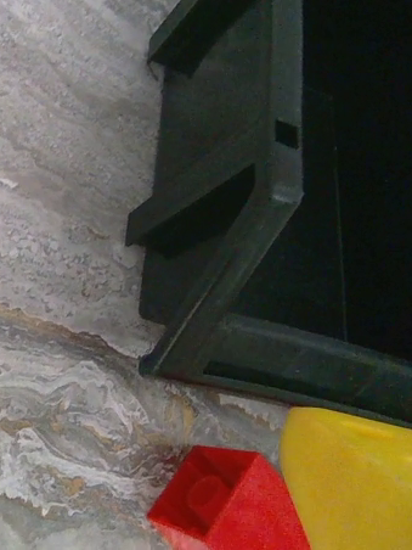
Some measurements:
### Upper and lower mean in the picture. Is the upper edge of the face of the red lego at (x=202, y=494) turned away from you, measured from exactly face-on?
Yes.

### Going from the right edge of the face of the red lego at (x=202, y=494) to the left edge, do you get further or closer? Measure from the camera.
Further.

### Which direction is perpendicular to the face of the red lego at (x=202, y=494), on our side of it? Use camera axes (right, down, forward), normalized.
[-0.64, -0.73, -0.25]

